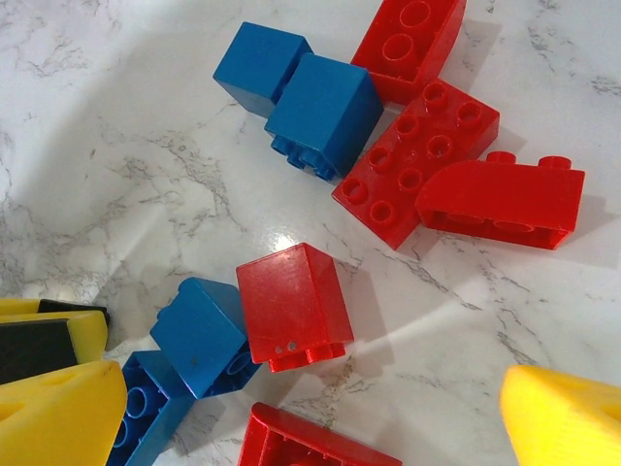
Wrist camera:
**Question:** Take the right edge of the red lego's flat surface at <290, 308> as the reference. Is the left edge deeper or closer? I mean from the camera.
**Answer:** Deeper

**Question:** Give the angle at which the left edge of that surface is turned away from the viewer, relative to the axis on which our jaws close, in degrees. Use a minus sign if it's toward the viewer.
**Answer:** 22

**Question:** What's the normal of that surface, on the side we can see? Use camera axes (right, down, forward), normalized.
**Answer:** [-0.38, -0.24, -0.89]

